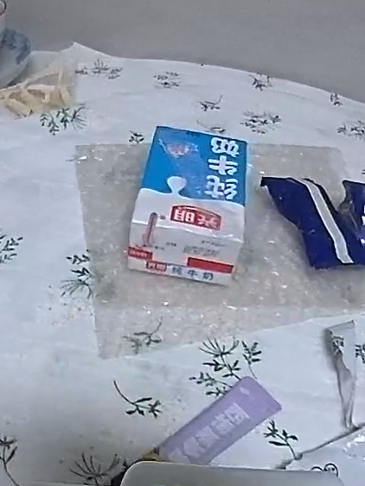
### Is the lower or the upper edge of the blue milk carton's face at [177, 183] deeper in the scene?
The upper edge.

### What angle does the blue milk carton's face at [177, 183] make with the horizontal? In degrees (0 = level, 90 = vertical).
2 degrees.

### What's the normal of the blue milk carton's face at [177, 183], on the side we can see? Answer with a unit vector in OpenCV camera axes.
x=0.12, y=-0.70, z=-0.70

